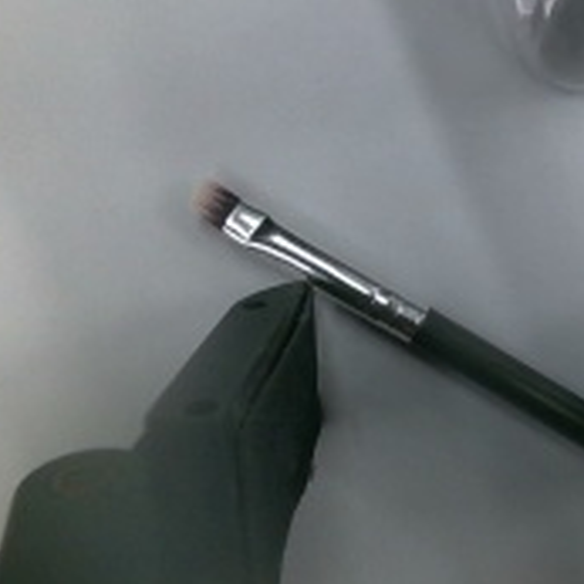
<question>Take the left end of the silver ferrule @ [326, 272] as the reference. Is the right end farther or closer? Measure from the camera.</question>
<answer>Closer.</answer>
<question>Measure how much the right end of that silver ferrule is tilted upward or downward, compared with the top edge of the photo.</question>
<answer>Downward by 32°.</answer>
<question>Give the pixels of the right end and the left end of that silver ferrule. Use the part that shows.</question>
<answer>[418, 329] and [230, 213]</answer>
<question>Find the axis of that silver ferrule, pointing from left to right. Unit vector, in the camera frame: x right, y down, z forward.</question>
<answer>[0.83, 0.52, -0.20]</answer>
